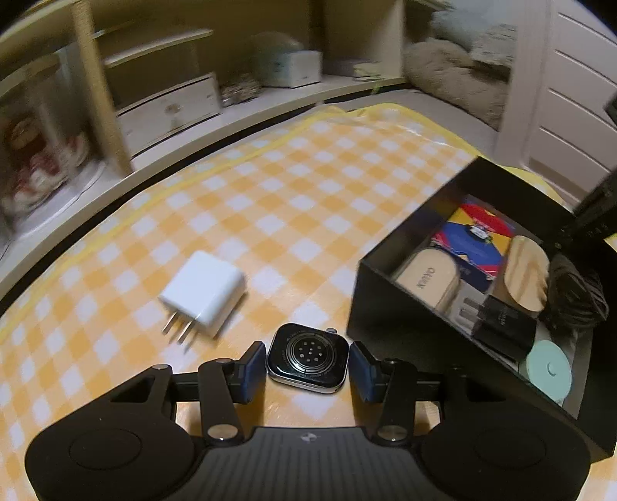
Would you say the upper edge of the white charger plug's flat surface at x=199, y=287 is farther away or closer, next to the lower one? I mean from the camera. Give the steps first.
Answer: Normal (right, down, forward): [0.12, -0.62, -0.78]
Result: farther away
